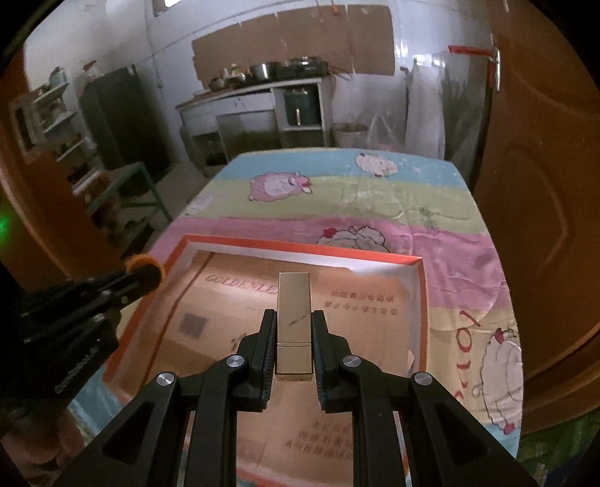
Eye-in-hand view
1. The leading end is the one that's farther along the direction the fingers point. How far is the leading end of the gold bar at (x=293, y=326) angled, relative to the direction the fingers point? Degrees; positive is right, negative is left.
2
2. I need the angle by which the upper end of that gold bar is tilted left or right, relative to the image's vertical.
2 degrees right
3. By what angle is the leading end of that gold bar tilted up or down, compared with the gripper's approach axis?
31 degrees up
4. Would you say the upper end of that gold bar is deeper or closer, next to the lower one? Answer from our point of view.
deeper
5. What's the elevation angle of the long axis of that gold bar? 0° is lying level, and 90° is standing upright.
2 degrees
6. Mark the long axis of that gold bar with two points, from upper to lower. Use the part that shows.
(x=296, y=272) and (x=291, y=381)
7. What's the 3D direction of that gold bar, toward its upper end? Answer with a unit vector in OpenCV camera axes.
(0.02, -0.67, 0.74)
